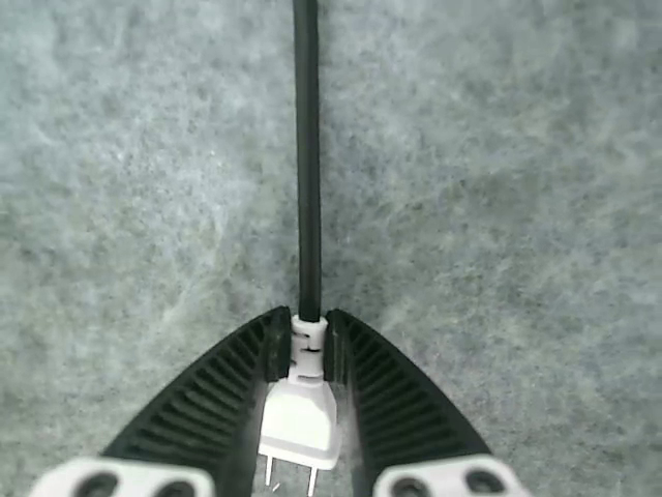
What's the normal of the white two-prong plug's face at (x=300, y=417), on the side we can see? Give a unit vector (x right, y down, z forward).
(-0.12, 0.22, -0.97)

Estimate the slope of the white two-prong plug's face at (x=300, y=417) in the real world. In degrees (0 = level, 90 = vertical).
5°.

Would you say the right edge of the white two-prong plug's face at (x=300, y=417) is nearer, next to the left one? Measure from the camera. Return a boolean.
True

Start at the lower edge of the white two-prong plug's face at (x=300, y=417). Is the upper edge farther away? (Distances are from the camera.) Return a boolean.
False

